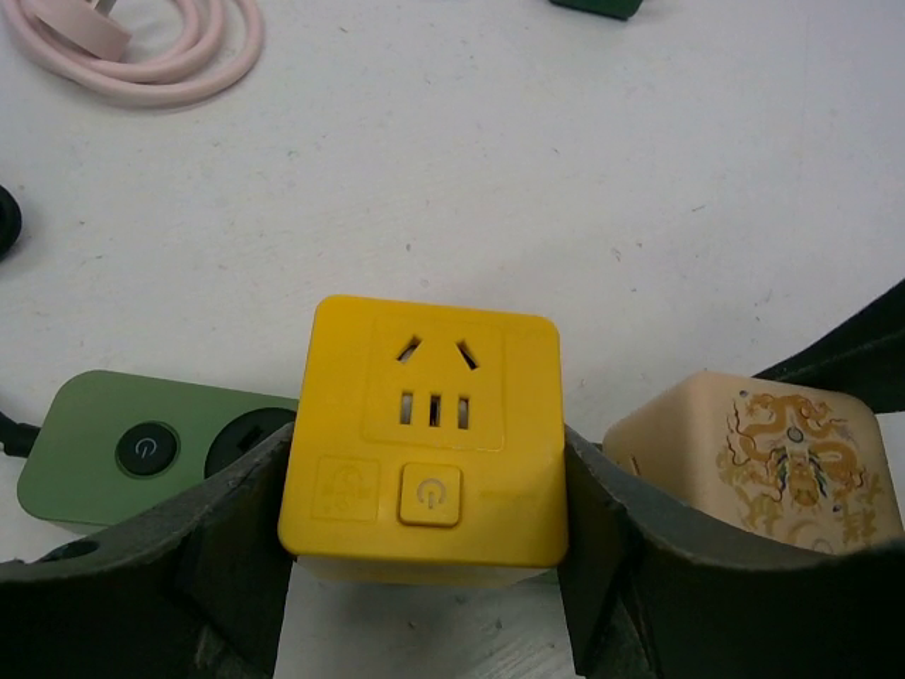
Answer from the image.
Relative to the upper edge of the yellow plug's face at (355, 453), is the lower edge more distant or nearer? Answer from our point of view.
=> nearer
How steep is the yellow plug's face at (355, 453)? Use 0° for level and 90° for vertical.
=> 3 deg
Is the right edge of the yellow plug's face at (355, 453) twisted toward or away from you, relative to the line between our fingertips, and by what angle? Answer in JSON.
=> {"direction": "away", "degrees": 9}
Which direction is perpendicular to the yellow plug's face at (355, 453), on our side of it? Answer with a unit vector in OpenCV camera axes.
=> [0.16, -0.44, -0.88]
